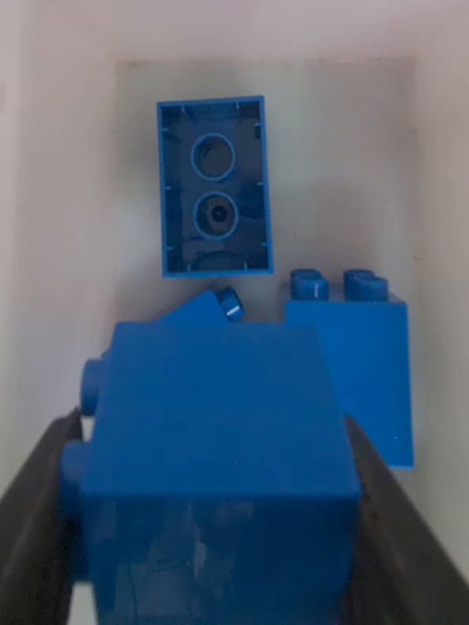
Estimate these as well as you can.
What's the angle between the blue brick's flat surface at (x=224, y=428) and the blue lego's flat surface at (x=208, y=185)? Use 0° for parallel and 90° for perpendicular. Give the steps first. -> Normal (right, down, forward): [-0.01, -0.76, -0.65]
Other normal: [-0.08, 0.21, -0.97]
Result: 62 degrees
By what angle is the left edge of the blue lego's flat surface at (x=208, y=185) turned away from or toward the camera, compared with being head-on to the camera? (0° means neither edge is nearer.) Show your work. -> Normal (right, down, forward): [-0.08, 0.21, -0.97]
Result: away by 7 degrees
